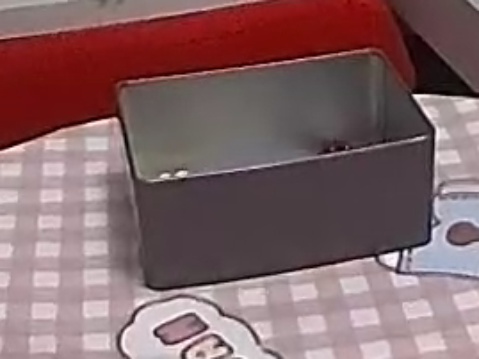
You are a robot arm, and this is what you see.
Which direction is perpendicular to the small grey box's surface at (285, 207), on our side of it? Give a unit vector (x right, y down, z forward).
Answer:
(0.19, 0.55, -0.81)
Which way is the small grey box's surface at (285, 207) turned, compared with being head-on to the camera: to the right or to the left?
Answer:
to the right
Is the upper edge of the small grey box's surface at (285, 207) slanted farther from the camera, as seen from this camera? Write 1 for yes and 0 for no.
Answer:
0
